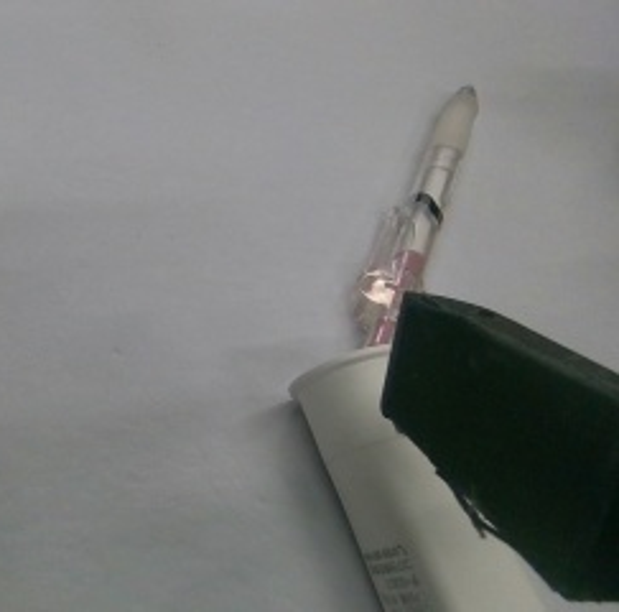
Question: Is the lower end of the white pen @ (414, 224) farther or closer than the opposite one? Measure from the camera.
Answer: Closer.

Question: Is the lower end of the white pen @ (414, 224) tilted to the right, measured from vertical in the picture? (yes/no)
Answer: No.

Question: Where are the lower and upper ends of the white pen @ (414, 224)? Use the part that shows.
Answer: (362, 344) and (473, 88)

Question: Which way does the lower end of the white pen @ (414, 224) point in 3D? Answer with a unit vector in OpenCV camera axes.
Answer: x=-0.33, y=0.65, z=-0.68

